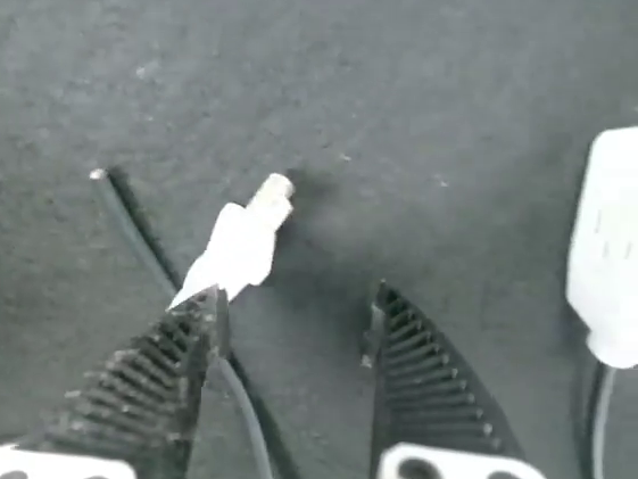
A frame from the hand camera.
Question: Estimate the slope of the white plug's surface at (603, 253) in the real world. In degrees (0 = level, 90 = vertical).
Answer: 87 deg

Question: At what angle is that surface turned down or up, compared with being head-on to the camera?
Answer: 7 deg down

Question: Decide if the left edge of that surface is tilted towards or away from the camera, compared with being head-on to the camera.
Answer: away

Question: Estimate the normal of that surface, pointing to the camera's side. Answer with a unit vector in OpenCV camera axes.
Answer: (-0.99, 0.06, -0.11)

